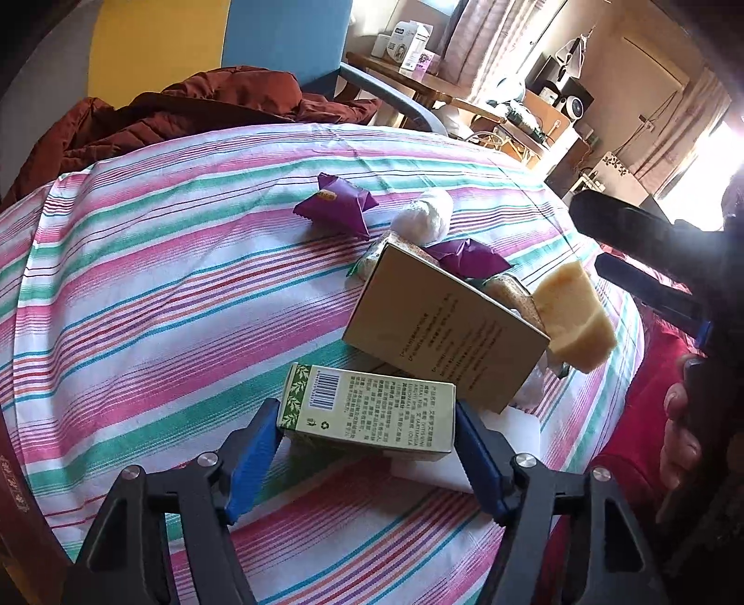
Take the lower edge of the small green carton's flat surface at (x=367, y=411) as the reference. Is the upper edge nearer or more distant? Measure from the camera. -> More distant.
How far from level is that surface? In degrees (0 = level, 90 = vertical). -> 18°.
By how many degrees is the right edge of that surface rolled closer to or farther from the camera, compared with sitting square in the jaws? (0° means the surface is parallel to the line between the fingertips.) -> 0°.
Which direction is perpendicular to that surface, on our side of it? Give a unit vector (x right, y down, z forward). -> [0.03, -0.63, -0.78]
